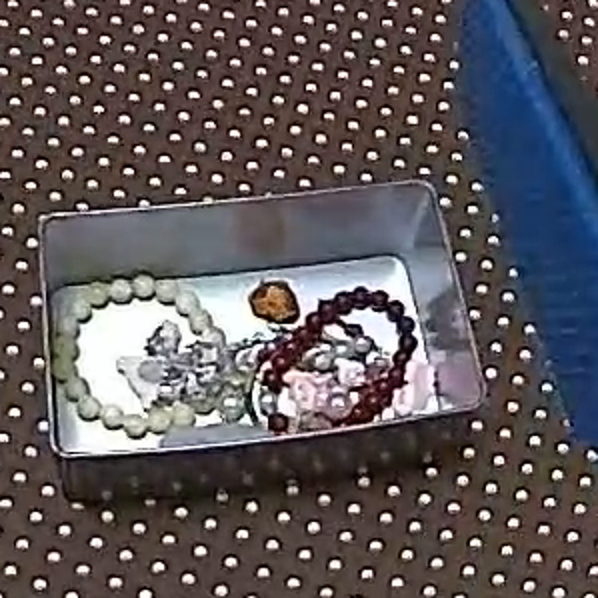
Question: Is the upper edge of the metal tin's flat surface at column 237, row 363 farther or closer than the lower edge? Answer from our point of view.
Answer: Farther

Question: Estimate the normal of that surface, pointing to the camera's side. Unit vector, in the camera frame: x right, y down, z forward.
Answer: x=0.10, y=-0.45, z=-0.88

